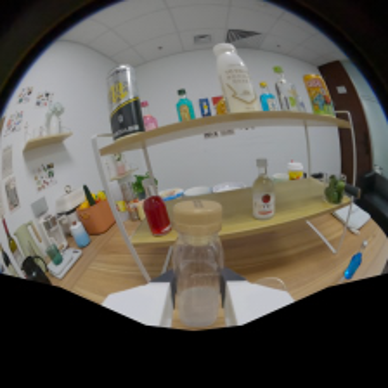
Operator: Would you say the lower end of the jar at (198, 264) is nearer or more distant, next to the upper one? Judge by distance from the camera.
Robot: more distant
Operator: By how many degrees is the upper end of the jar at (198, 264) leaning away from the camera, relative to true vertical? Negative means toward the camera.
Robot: 11
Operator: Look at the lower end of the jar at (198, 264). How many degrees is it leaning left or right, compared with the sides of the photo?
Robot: 0 deg
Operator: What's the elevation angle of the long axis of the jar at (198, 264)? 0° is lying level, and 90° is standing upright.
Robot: 73 deg
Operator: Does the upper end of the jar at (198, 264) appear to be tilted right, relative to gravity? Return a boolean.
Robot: true
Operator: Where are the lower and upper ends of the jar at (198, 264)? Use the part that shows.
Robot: (198, 326) and (197, 200)
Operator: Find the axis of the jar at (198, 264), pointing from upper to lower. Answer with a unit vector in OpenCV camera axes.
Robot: x=0.02, y=1.00, z=0.10
